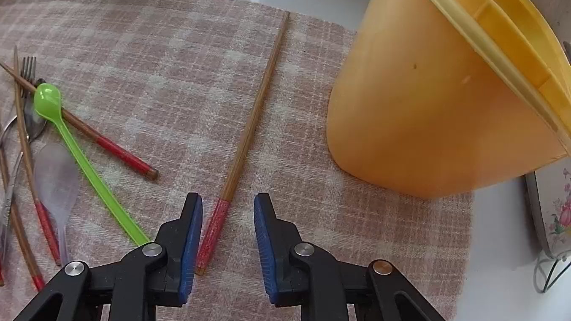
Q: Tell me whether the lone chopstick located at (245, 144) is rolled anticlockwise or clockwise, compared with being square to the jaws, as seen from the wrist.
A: clockwise
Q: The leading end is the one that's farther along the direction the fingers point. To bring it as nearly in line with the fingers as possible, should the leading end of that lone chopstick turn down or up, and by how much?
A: turn it down by 51°
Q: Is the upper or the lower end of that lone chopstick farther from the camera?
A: upper
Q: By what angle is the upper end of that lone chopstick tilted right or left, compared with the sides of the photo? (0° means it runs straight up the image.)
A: right by 19°
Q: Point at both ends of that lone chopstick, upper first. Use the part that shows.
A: (288, 12) and (198, 275)
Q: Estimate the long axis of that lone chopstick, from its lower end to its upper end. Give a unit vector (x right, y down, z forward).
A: [0.24, -0.90, 0.36]
